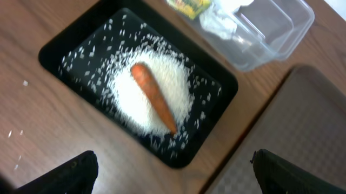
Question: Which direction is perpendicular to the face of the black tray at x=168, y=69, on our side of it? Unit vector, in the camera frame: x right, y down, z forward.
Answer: x=0.20, y=-0.20, z=-0.96

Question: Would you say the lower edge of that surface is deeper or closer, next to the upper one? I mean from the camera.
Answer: Closer.

